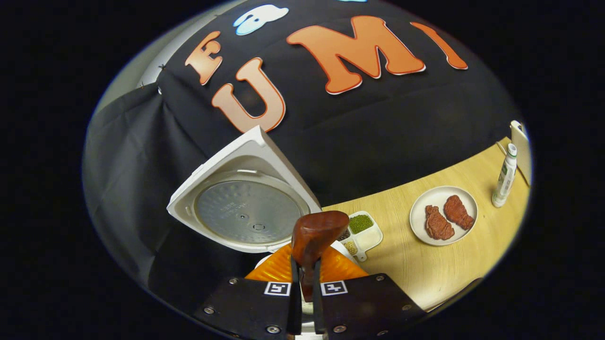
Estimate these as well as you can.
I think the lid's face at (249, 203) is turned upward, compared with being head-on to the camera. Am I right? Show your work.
Normal (right, down, forward): x=0.11, y=0.53, z=-0.84
Result: no
